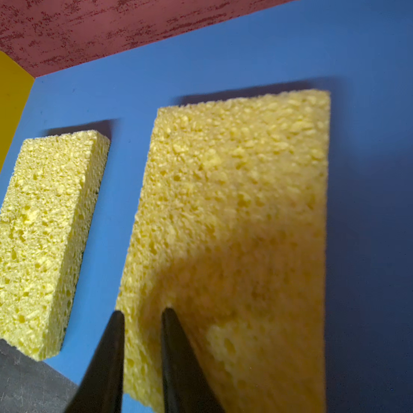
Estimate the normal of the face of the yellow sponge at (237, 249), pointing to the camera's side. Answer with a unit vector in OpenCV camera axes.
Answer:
x=-0.27, y=-0.28, z=-0.92
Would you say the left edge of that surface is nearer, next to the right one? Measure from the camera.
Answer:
Nope.
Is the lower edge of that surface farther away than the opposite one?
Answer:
Nope.
